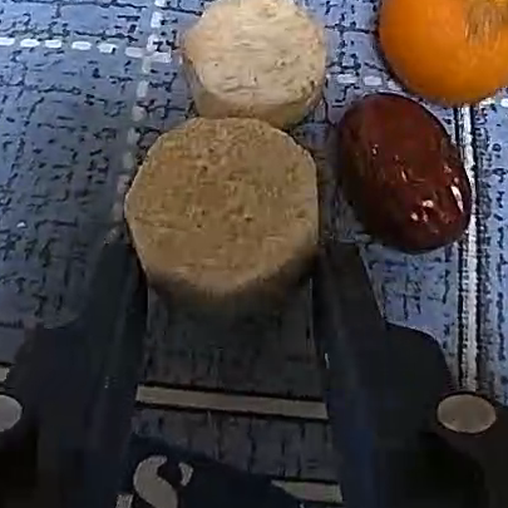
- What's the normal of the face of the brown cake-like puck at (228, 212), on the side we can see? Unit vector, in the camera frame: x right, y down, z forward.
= [-0.04, -0.44, -0.90]
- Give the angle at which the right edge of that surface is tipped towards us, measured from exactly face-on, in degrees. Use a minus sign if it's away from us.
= 4
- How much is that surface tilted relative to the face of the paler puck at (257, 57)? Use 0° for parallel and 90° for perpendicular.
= 11°
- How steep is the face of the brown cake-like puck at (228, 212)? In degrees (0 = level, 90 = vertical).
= 12°
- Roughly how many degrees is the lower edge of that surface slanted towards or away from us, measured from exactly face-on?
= 29° towards
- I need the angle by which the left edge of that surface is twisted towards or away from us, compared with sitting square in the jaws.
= 4° away
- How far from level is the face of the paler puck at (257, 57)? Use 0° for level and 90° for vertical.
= 2°
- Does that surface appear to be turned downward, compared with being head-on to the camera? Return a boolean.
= False
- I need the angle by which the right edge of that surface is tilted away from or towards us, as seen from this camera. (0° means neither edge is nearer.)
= 7° away
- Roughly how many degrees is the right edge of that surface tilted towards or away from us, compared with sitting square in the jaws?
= 3° away
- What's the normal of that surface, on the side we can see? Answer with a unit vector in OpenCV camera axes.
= [0.10, -0.30, -0.95]
